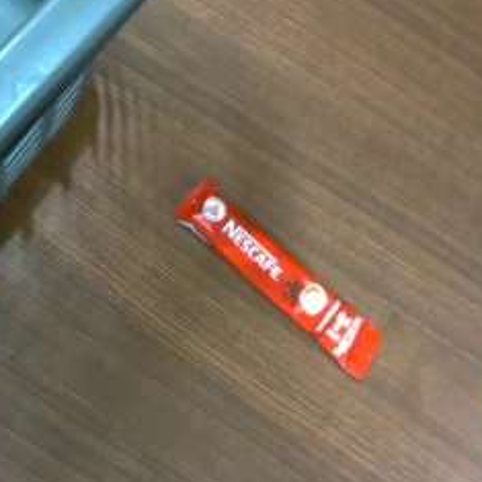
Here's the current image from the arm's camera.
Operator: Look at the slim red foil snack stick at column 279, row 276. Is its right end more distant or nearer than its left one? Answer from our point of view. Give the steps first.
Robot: Ends: right column 376, row 363; left column 189, row 195
Axis, left to right (right, down, forward): (0.74, 0.66, 0.12)
Result: more distant
